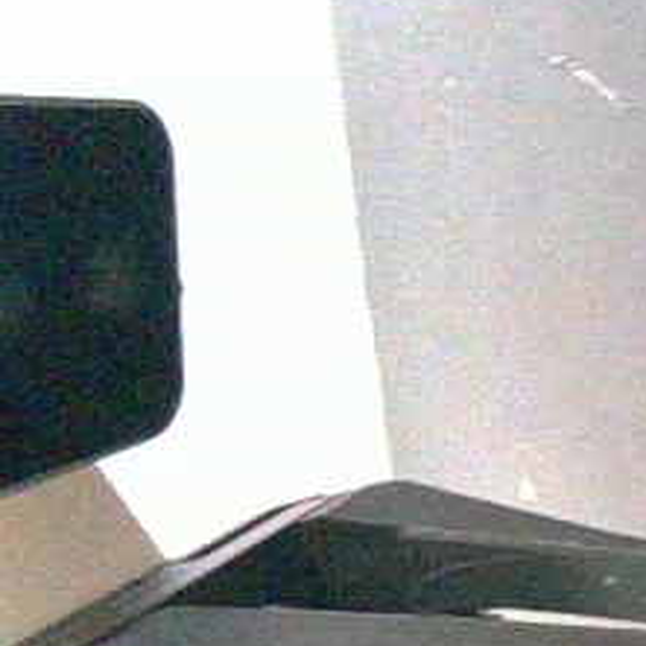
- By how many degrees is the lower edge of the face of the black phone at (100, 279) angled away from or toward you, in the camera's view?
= Away by 7 deg.
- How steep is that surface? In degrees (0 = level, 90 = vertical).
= 40 deg.
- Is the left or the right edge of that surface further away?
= Right.
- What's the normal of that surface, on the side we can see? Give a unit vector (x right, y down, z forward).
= x=0.85, y=0.10, z=-0.52
